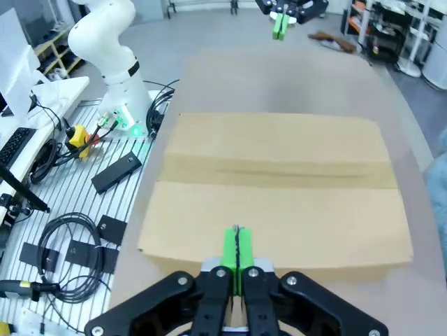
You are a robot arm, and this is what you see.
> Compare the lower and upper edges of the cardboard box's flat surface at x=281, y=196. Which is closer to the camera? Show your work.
Normal (right, down, forward): x=-0.08, y=-0.60, z=-0.80
Result: lower
